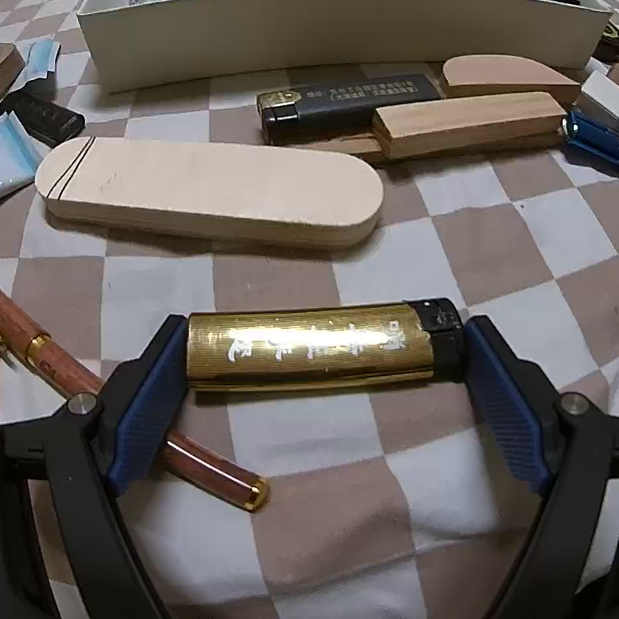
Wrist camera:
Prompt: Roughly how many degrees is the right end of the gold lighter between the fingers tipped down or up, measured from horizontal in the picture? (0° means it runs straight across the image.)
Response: 4 degrees up

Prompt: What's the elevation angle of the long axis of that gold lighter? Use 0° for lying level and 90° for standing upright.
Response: 1 degree

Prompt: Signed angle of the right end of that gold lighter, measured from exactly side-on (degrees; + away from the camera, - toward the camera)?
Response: 4

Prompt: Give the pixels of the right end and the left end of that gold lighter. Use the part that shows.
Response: (462,338) and (185,355)

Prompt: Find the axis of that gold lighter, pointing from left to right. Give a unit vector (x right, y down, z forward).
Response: [1.00, -0.05, 0.03]

